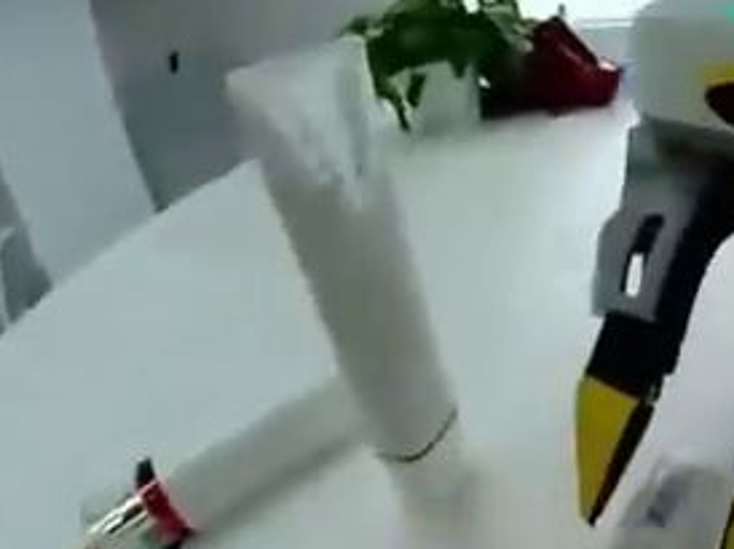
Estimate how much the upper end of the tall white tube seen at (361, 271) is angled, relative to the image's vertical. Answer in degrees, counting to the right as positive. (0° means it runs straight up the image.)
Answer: -18
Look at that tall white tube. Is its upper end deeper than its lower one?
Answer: Nope.
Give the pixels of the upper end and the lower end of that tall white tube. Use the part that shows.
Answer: (296, 48) and (440, 495)
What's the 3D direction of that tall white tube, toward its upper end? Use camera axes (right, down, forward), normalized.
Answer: (-0.30, -0.89, -0.34)
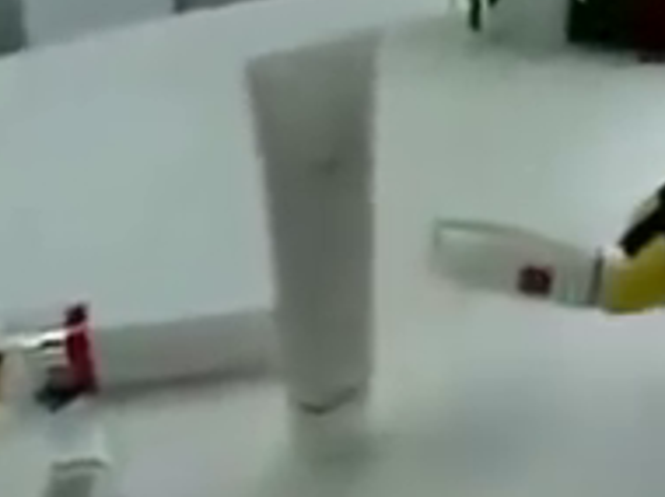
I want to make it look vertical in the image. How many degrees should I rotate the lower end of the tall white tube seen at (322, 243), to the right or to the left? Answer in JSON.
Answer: {"turn": "left", "degrees": 4}
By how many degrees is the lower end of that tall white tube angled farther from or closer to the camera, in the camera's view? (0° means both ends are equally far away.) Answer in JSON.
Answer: {"direction": "farther", "degrees": 29}
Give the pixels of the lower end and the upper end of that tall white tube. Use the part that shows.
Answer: (336, 448) and (308, 38)
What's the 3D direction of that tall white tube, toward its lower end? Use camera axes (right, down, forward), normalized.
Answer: (0.05, 0.89, 0.46)
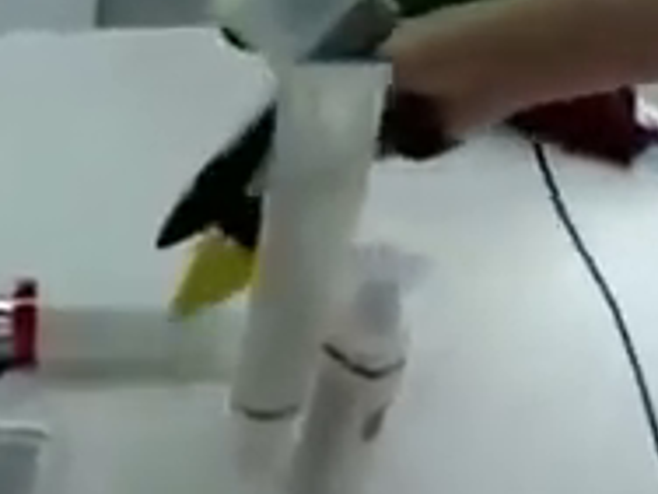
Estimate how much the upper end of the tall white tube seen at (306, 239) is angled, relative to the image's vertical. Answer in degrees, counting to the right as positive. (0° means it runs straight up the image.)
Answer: 12
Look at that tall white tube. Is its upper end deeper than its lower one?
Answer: Nope.
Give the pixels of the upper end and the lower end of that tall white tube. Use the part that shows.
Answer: (342, 55) and (264, 422)
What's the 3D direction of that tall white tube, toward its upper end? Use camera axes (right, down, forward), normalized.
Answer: (0.21, -0.91, -0.36)
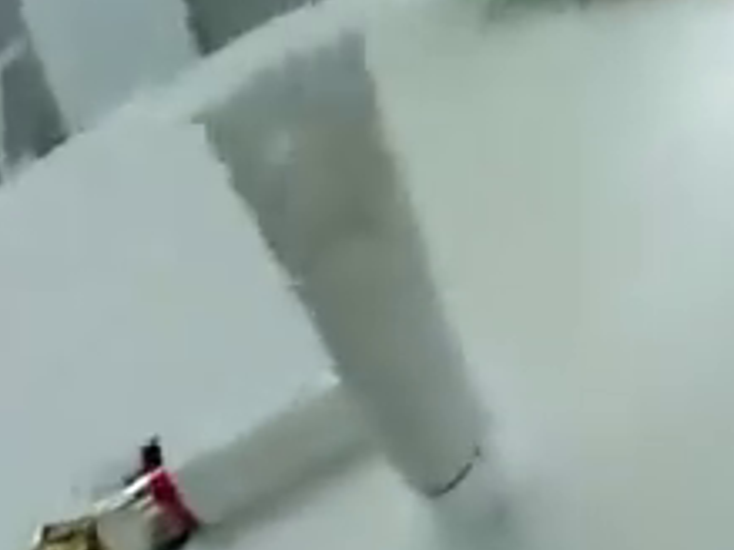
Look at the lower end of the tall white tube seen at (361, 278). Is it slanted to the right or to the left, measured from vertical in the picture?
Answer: Right.
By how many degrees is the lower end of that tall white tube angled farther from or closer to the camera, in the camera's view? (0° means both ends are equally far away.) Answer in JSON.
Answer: {"direction": "farther", "degrees": 31}
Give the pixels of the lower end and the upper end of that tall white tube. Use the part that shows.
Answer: (461, 482) and (278, 67)
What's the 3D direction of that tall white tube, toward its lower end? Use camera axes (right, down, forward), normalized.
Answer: (0.36, 0.80, 0.47)
